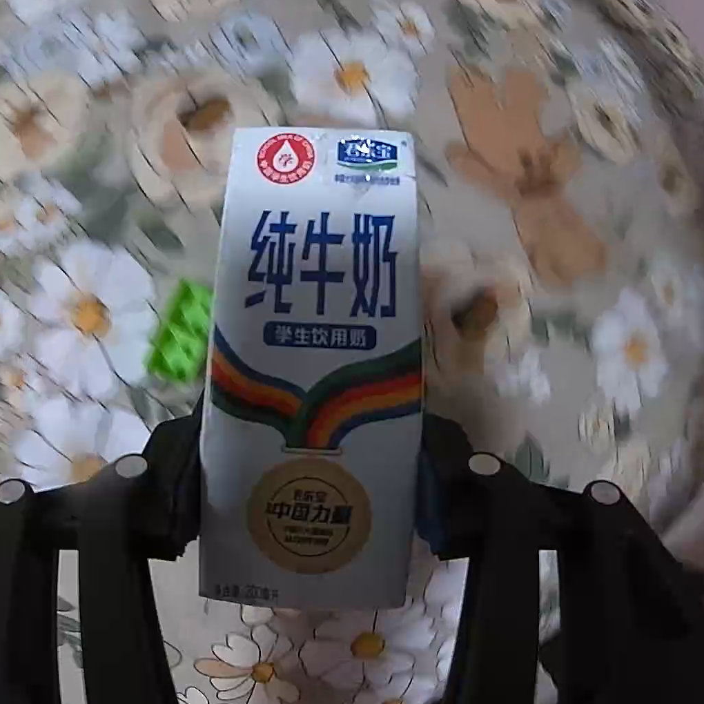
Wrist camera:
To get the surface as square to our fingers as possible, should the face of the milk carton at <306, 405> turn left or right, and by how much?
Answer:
0°
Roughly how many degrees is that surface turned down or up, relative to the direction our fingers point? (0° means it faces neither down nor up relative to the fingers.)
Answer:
31° up
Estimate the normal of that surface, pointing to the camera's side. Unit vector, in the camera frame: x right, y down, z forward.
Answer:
x=0.10, y=-0.11, z=-0.99
